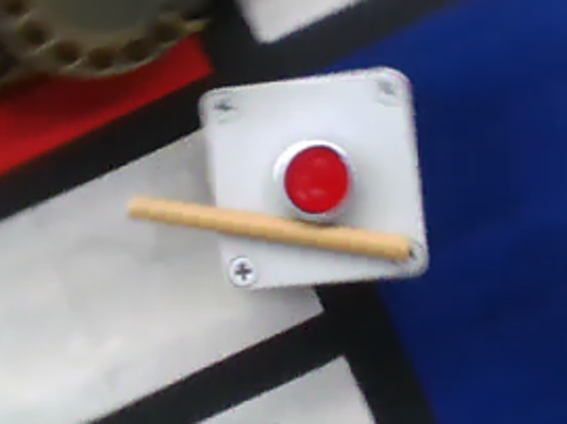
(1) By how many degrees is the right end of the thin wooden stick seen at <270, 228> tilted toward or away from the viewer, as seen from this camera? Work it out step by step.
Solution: Ends: right <411, 251>; left <129, 205>
Axis, left to right (right, down, forward): (0.99, 0.16, 0.01)
Result: 0°
